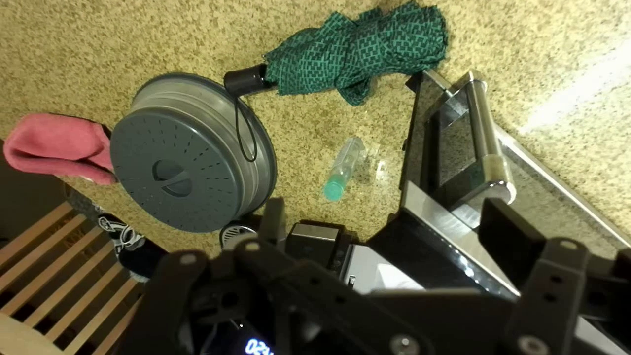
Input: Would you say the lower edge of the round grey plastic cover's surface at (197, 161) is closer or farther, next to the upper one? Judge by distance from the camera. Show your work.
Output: Normal (right, down, forward): [-0.28, 0.53, -0.80]
Result: Farther.
